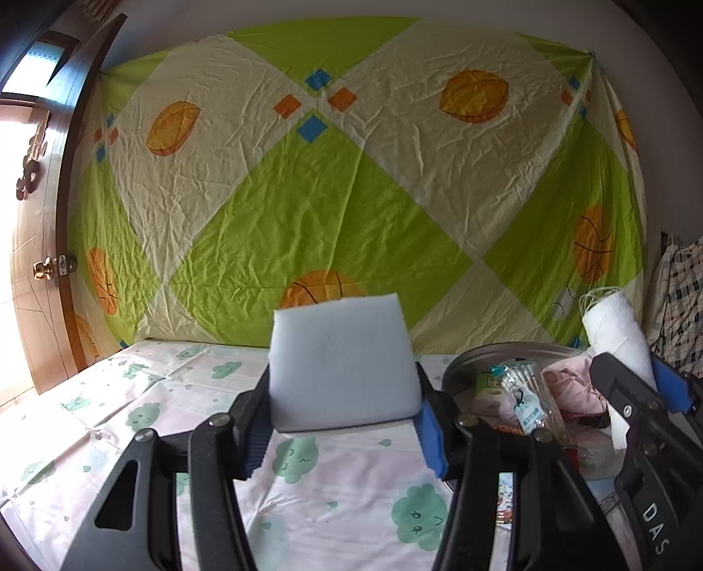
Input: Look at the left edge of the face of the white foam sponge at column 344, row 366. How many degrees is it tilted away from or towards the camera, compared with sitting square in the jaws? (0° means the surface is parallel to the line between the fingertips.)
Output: 4 degrees away from the camera
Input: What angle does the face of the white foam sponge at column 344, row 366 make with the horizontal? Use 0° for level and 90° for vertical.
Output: 40 degrees
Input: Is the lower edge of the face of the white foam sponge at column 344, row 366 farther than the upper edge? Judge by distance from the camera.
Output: no
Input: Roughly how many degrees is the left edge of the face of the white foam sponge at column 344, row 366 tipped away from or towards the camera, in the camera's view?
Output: 3 degrees away from the camera
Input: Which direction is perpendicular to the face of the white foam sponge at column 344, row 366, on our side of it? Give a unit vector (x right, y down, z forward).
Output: x=-0.03, y=-0.65, z=-0.76
